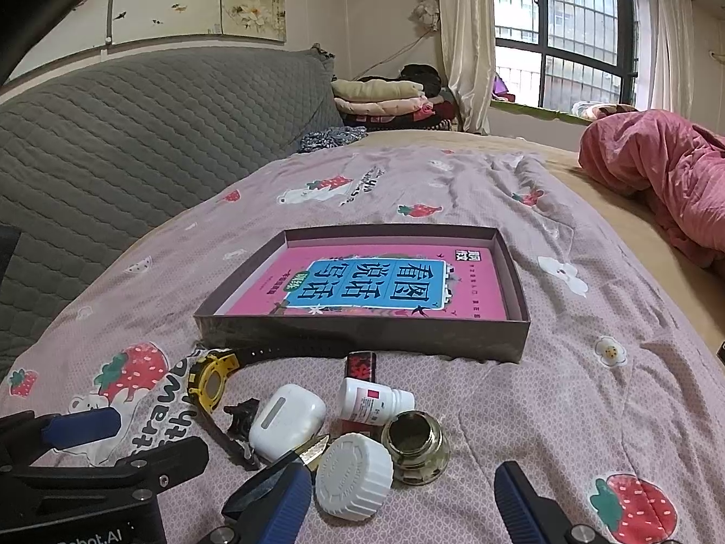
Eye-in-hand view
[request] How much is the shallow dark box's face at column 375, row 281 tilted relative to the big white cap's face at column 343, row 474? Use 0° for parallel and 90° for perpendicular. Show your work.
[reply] Normal (right, down, forward): [-0.11, -0.89, -0.44]
Other normal: [-0.64, -0.63, -0.44]
Result: 34°
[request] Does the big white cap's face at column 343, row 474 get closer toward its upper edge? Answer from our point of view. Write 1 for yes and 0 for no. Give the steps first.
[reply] Normal (right, down, forward): [-0.64, -0.63, -0.44]
Result: 0
